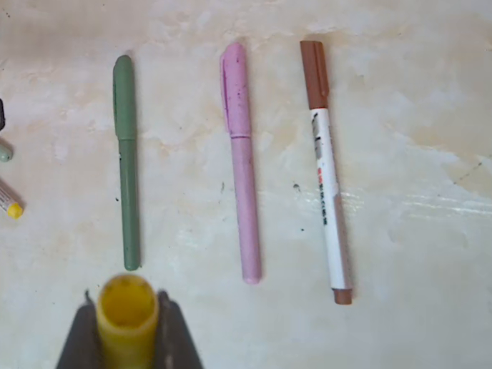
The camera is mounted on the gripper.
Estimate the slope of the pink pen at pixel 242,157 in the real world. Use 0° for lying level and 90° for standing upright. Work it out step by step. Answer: Ends: upper 232,43; lower 253,283
Axis, lower to upper (right, down, forward): [-0.07, -1.00, 0.01]
Up: [-0.22, -0.03, -0.97]
Result: 2°.
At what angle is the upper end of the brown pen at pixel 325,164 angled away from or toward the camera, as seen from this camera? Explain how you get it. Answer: Ends: upper 310,40; lower 342,304
Axis, lower to upper (right, down, forward): [-0.05, -1.00, 0.03]
Result: Away by 4°.
